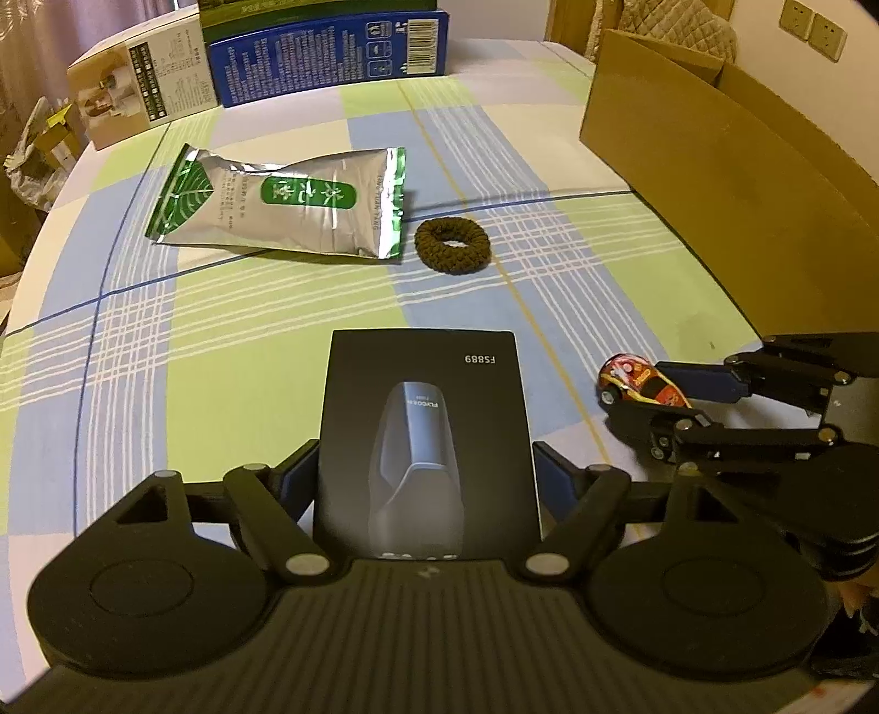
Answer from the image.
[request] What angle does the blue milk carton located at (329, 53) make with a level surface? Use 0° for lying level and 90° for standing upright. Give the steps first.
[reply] Ends: left (211, 81); right (449, 41)
Axis, right to left (right, down, forward): (-0.96, 0.22, -0.18)
Up: (0.07, -0.51, -0.86)
Result: 1°.
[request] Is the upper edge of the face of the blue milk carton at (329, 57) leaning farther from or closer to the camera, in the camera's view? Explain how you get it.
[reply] Normal (right, down, forward): (0.28, 0.82, -0.49)
Result: Closer to the camera.
